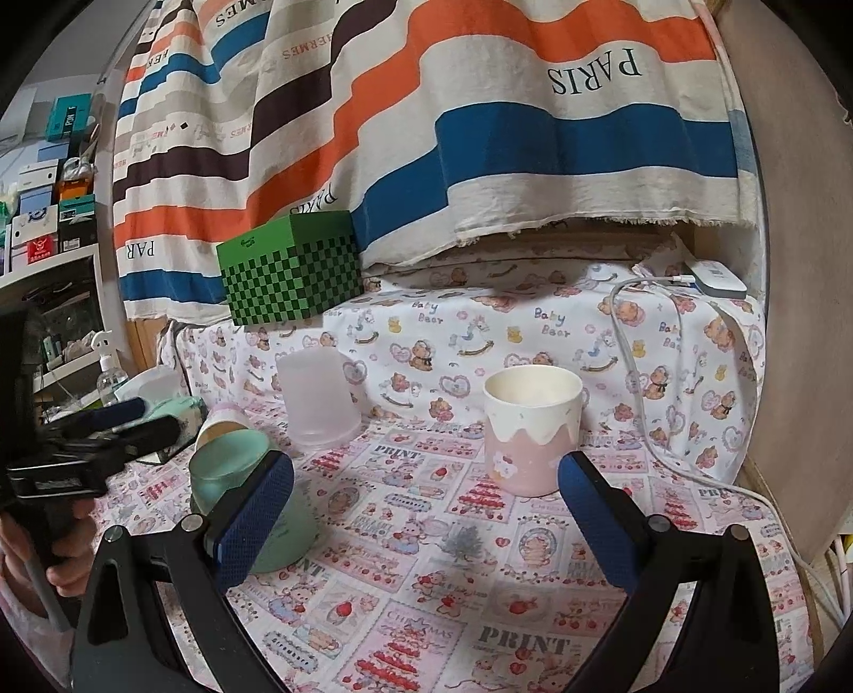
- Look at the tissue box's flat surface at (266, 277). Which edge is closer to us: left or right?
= Right
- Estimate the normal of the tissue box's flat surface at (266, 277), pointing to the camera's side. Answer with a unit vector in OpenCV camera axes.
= (-0.35, 0.38, -0.86)
